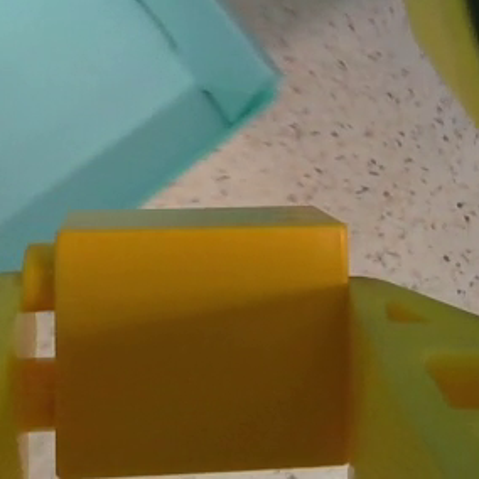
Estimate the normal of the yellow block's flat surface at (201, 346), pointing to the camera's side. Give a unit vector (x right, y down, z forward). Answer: (0.15, 0.20, -0.97)
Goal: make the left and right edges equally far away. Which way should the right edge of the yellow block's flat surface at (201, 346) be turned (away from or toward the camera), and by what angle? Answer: Turn it toward the camera by 5 degrees
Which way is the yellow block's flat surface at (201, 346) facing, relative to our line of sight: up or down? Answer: Down
